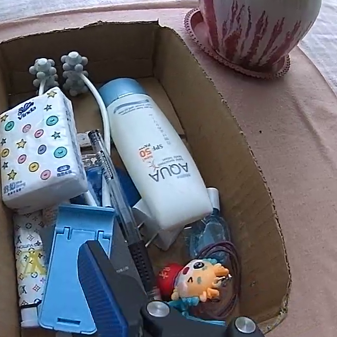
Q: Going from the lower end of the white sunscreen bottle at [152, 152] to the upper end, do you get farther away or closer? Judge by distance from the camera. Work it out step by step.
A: Ends: upper [110, 80]; lower [188, 226]
Axis, lower to upper (right, down, forward): [-0.41, -0.73, 0.55]
Result: farther away
